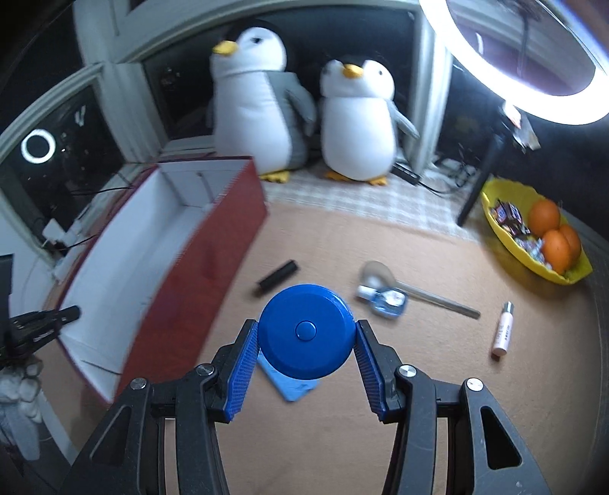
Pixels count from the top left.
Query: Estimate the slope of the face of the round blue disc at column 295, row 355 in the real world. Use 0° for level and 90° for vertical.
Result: 20°
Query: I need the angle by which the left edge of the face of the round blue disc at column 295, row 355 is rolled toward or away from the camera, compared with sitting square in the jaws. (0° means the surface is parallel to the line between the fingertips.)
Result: 5° away
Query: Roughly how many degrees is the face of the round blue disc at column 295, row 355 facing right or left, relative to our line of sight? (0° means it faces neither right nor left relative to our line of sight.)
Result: 7° left
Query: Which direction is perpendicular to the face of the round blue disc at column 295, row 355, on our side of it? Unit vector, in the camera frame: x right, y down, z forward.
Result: x=-0.09, y=-0.29, z=-0.95
